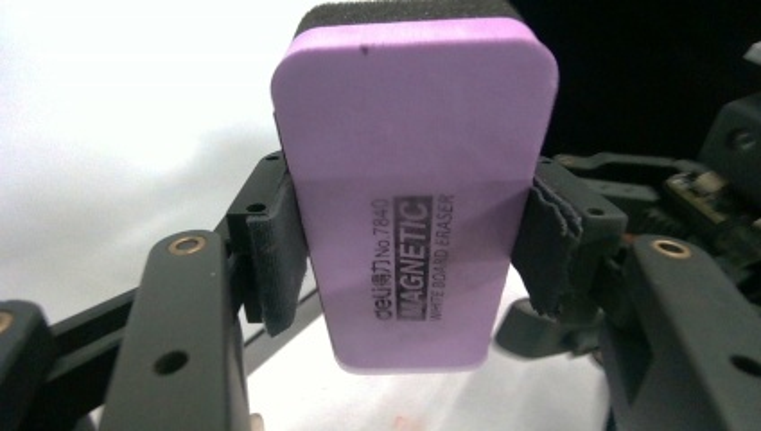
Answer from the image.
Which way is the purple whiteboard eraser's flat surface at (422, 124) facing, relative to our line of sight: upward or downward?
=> Down.
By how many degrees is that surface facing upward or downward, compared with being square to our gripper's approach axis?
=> Down by 19°.
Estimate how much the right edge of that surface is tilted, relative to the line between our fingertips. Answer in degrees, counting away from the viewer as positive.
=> -3
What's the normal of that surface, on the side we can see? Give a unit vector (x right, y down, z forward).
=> [-0.05, 0.59, -0.81]
